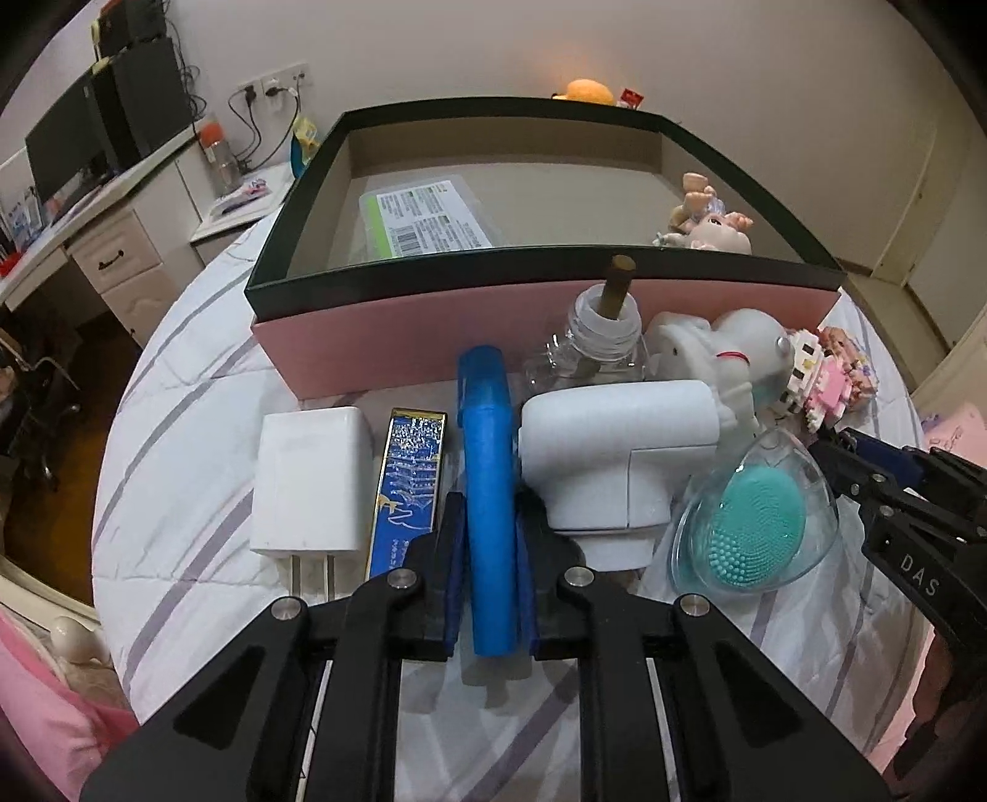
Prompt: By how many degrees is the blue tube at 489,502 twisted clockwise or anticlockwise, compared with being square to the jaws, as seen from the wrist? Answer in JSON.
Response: {"direction": "anticlockwise", "degrees": 3}

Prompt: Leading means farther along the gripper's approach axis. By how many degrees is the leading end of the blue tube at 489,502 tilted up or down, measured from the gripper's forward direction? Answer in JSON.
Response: {"direction": "up", "degrees": 52}

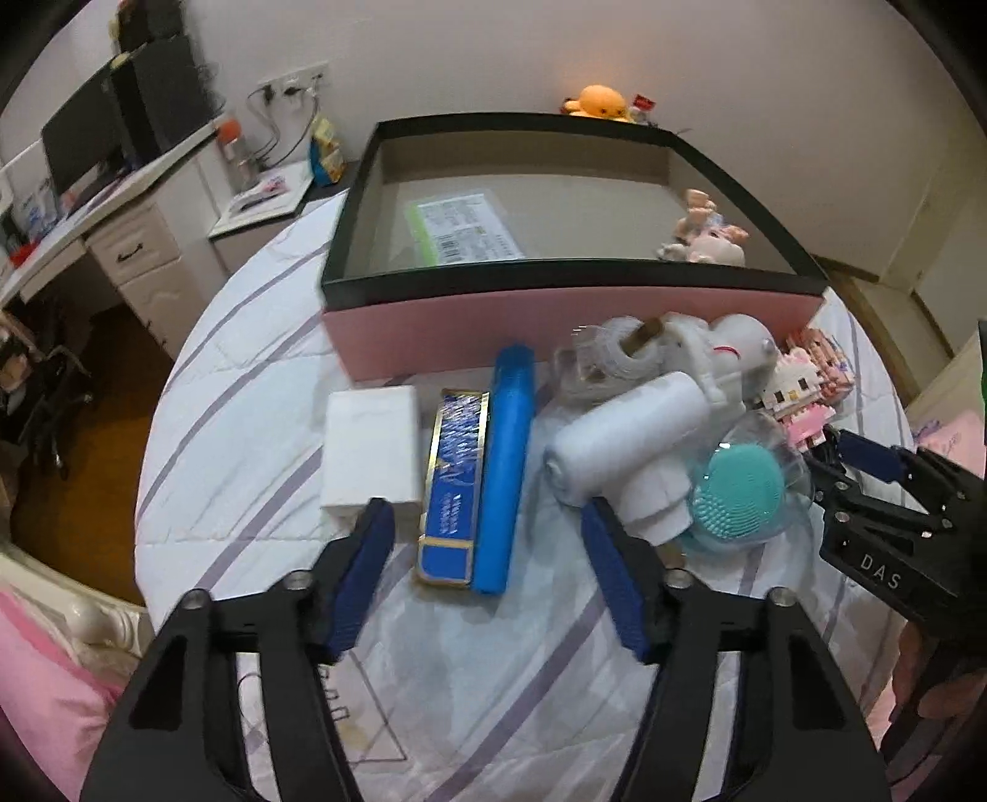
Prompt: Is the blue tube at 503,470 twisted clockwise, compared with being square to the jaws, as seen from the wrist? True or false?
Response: True.

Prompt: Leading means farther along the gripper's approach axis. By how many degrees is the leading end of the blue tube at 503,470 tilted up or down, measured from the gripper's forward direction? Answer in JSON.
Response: {"direction": "up", "degrees": 47}

